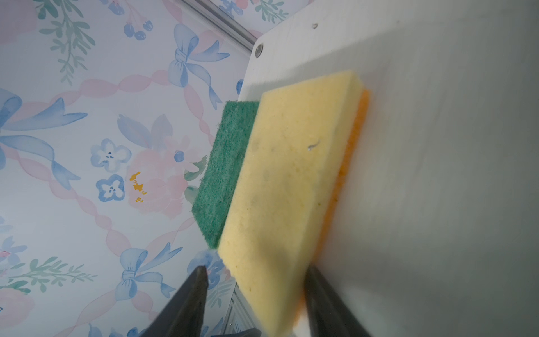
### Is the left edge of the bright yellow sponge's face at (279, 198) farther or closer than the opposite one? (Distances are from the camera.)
Farther

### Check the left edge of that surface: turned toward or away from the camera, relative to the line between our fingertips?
Away

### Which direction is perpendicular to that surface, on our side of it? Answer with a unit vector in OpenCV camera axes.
(-0.74, -0.21, -0.64)

